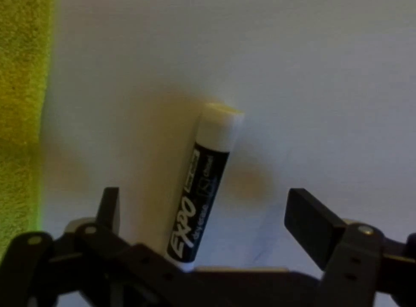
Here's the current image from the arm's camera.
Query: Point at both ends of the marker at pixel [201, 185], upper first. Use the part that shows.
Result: [224, 104] and [177, 268]
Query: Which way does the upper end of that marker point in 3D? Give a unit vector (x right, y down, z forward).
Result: x=0.26, y=-0.93, z=-0.26
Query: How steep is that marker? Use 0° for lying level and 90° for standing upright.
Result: 3 deg
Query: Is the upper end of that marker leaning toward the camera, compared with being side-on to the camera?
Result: yes
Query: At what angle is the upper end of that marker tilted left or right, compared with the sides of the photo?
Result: right by 16 deg
